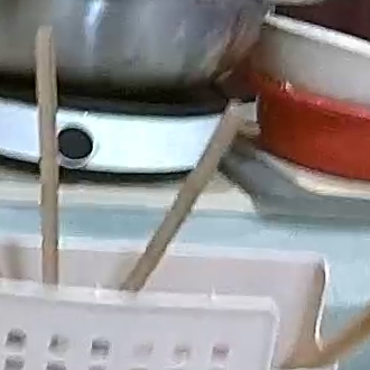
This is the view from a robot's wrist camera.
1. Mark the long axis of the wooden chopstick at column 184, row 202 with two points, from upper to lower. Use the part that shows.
column 238, row 111 and column 127, row 293
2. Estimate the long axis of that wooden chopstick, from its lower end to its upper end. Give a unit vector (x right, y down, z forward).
(0.45, -0.74, -0.50)
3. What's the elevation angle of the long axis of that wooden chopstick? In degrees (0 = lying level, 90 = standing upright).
64 degrees
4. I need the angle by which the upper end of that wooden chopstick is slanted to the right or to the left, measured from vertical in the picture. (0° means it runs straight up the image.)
right by 31 degrees
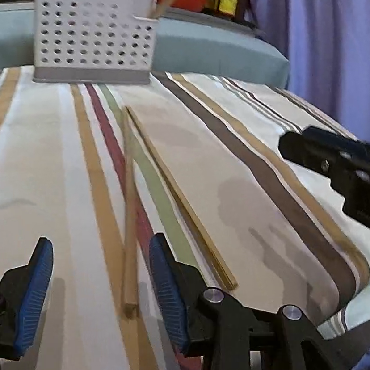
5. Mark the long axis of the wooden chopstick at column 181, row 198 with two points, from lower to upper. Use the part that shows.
column 231, row 291 and column 125, row 108
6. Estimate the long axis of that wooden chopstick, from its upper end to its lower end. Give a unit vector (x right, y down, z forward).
(0.40, 0.63, -0.67)
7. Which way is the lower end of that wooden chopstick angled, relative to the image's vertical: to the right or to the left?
right
